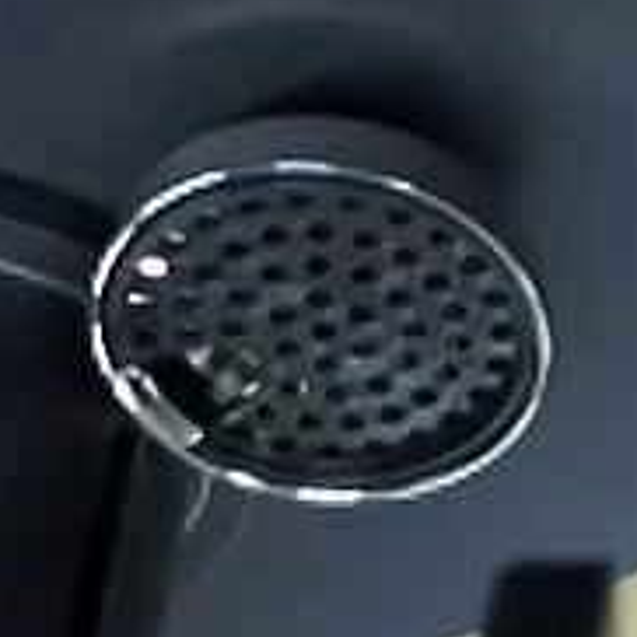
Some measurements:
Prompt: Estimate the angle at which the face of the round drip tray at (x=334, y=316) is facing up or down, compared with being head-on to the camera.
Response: 44° down

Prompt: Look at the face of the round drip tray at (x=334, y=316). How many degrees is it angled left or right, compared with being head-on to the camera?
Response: 7° left

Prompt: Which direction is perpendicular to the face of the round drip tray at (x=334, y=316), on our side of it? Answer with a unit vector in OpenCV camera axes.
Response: x=-0.09, y=0.69, z=-0.71

